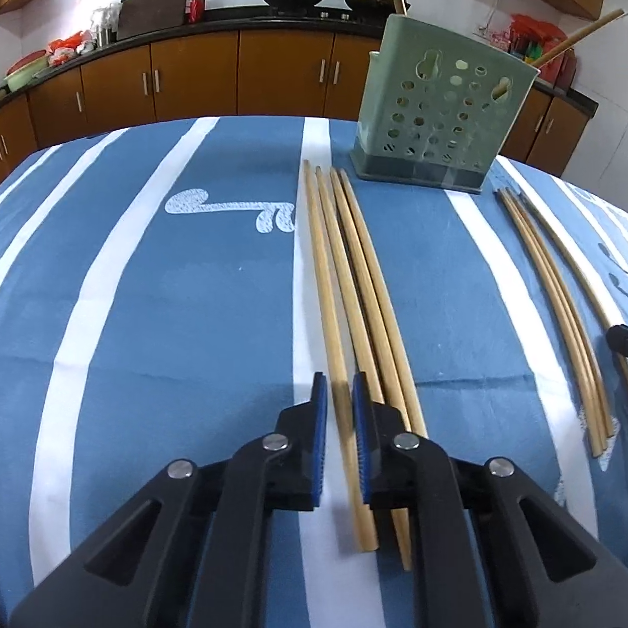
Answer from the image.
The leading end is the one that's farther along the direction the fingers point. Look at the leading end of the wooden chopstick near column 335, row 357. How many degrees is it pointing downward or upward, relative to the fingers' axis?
39° up
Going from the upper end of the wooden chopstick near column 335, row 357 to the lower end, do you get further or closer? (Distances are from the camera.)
closer
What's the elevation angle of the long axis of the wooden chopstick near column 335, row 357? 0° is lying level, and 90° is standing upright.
0°
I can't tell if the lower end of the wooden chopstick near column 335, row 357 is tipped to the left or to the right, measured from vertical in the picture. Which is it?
right
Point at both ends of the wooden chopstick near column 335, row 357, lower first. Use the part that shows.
column 366, row 551 and column 307, row 160
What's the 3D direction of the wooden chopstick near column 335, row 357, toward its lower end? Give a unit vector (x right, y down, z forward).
x=0.09, y=0.81, z=-0.57
